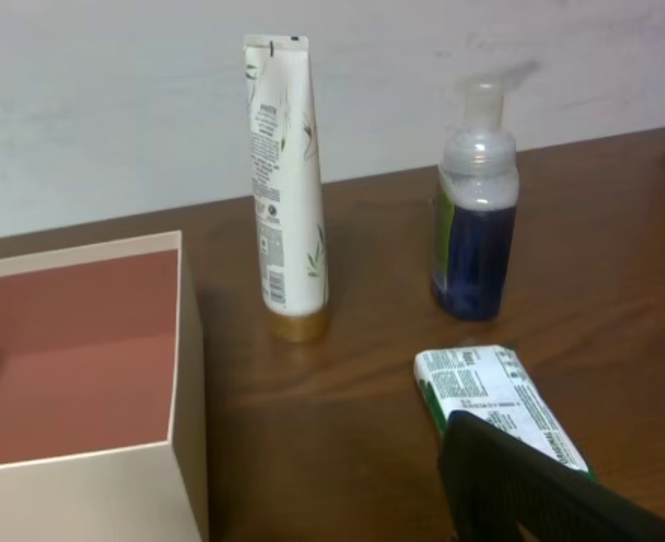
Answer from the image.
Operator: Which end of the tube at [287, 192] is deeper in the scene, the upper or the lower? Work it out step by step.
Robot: Ends: upper [275, 31]; lower [297, 340]
Axis, lower to upper (right, down, forward): x=-0.02, y=-0.88, z=-0.47
Result: Lower.
